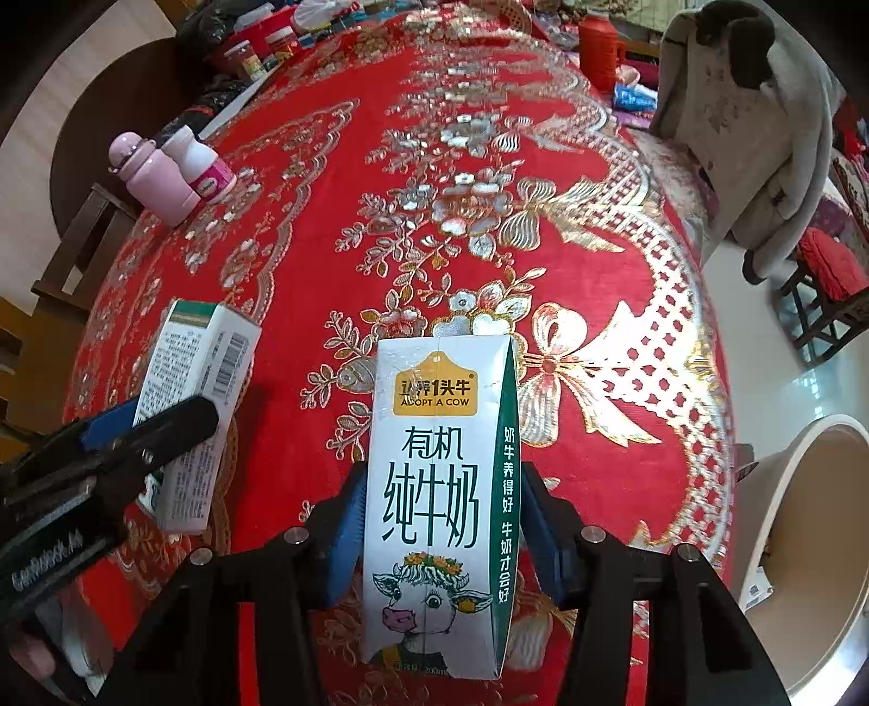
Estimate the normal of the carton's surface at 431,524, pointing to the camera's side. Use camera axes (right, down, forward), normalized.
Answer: x=-0.18, y=-0.44, z=-0.88
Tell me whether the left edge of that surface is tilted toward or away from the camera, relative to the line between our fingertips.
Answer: away
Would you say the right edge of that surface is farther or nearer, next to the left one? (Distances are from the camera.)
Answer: nearer
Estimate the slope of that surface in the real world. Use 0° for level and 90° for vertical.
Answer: 3°
